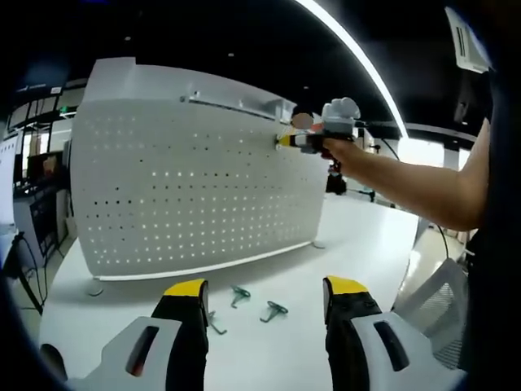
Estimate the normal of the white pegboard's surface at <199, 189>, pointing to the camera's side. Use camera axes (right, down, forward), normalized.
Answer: (0.56, 0.22, -0.80)
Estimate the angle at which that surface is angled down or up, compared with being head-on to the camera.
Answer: 11 deg down
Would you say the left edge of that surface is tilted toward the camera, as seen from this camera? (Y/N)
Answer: Y
